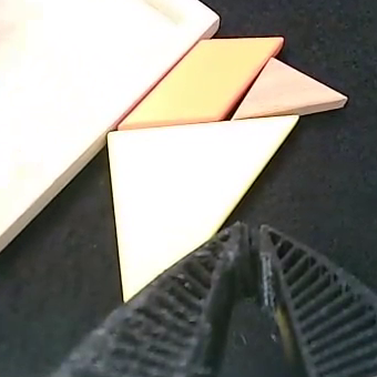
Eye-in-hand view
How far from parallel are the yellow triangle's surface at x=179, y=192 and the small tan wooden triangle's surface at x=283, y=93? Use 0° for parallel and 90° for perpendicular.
2°

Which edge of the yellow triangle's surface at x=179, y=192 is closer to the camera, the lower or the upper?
the lower edge

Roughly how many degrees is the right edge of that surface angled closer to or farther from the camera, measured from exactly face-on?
3° farther from the camera

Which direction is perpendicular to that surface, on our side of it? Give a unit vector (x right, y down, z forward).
(0.07, -0.34, -0.94)

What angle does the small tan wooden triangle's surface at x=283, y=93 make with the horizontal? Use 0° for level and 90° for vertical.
0°

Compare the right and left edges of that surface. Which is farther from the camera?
the right edge

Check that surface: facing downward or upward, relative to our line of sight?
upward

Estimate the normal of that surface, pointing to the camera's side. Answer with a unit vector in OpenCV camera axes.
(0.08, -0.29, -0.95)

